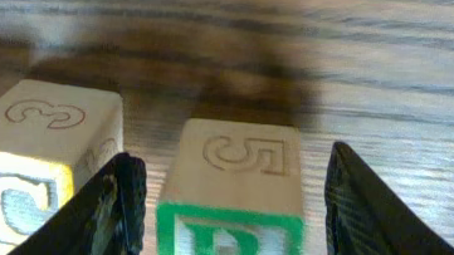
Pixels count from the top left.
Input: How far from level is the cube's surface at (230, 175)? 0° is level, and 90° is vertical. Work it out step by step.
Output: Normal (right, down, forward): x=0.04, y=-0.79, z=-0.62
Up: x=-0.12, y=0.54, z=-0.84
Result: 85 degrees
